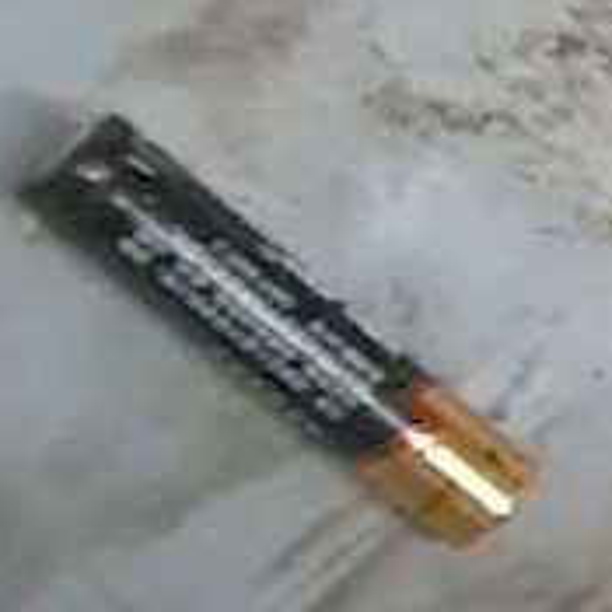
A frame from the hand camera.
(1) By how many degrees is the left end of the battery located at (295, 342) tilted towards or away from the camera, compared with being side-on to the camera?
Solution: towards the camera by 7°
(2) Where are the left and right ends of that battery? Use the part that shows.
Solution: (65, 148) and (505, 518)
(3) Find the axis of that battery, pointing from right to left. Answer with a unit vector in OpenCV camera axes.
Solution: [-0.72, -0.68, -0.12]
